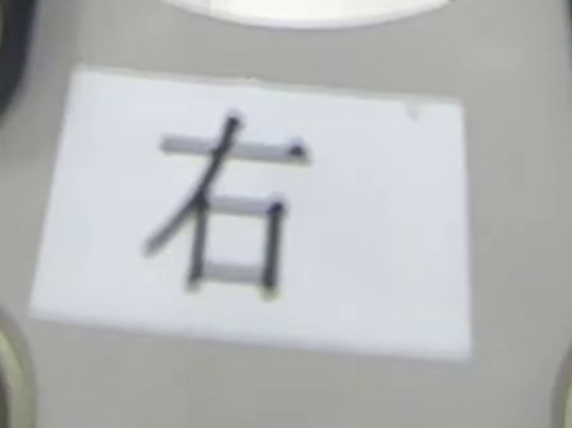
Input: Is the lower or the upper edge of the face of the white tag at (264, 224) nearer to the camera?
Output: lower
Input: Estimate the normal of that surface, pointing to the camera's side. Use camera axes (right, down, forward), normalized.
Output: x=0.01, y=-0.20, z=-0.98
